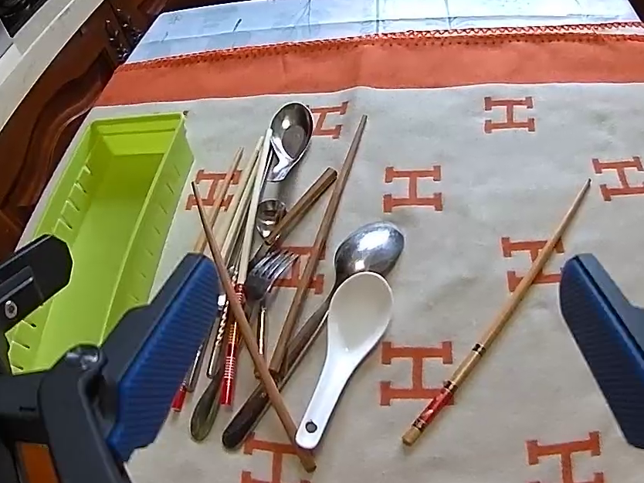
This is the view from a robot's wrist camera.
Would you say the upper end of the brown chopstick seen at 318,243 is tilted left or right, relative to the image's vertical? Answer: right
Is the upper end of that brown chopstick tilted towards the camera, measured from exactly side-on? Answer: no
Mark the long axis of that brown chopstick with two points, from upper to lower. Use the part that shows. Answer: 365,115 and 273,370
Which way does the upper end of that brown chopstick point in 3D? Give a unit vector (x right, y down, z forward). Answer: (0.30, -0.83, 0.46)
